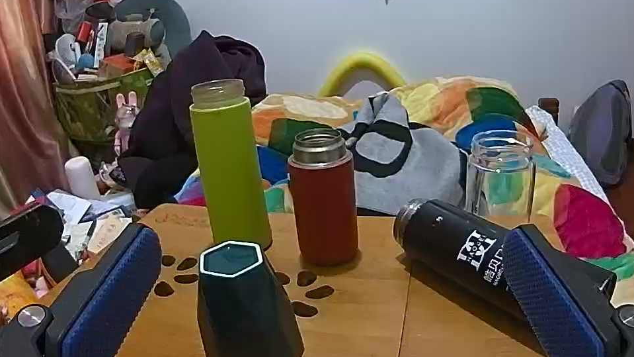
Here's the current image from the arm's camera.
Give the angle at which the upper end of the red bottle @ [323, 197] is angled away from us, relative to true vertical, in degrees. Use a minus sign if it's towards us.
4

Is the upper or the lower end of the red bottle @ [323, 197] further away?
lower

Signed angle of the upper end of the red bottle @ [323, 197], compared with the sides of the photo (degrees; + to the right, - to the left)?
-7

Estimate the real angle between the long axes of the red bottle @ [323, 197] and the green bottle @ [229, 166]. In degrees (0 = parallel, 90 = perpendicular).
3°

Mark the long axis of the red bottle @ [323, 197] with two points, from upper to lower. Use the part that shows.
[315, 129] and [332, 265]

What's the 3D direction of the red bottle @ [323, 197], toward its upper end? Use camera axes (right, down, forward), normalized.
(-0.12, -0.94, -0.33)

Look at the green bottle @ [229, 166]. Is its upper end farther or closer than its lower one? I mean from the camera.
closer

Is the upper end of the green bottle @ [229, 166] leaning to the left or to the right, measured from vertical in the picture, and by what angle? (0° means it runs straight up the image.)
left by 9°

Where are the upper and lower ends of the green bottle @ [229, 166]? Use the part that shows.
[217, 80] and [245, 251]

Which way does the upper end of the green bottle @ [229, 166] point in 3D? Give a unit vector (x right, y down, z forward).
(-0.09, -0.92, -0.37)

